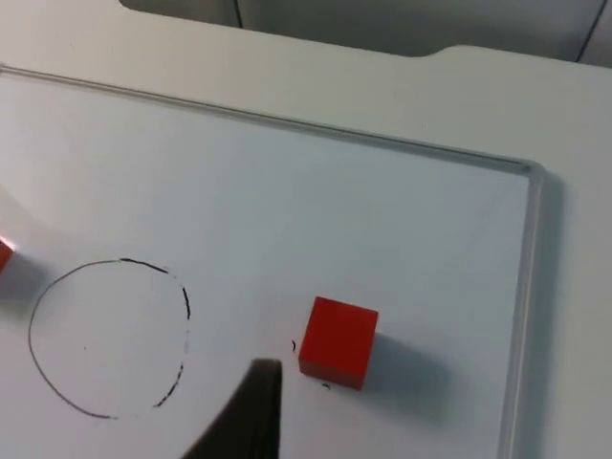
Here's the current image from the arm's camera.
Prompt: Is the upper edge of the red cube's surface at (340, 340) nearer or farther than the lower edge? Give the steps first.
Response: Normal (right, down, forward): x=-0.05, y=-0.47, z=-0.88
Result: Farther.

